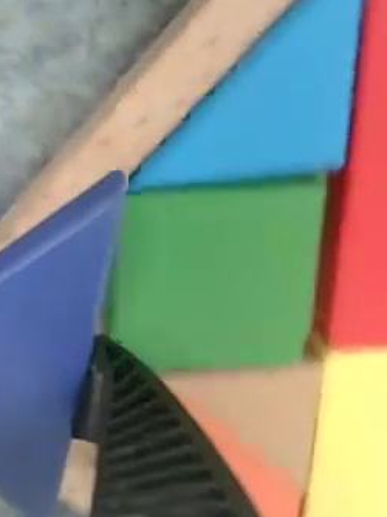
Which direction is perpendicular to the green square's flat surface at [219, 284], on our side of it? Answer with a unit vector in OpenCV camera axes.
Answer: (0.25, 0.48, -0.84)
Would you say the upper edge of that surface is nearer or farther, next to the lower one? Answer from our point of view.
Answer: nearer
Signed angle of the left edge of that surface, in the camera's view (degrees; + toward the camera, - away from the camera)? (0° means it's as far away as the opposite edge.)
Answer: 18
